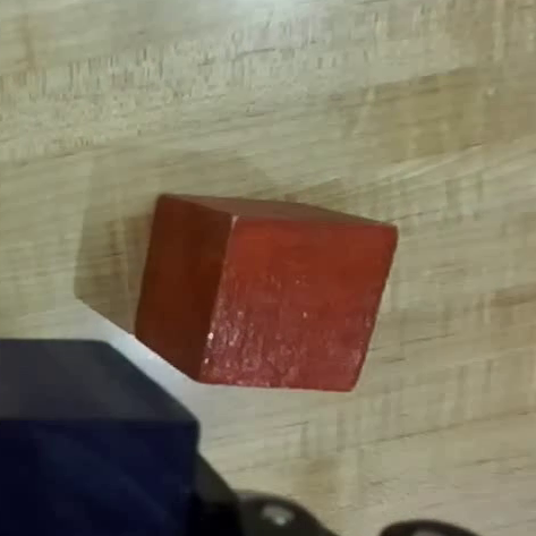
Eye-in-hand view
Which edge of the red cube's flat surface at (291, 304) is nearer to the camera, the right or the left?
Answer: left
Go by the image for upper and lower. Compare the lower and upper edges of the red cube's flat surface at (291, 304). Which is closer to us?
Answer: upper
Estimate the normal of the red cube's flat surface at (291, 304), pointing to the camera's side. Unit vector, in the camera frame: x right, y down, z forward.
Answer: [0.45, 0.24, -0.86]
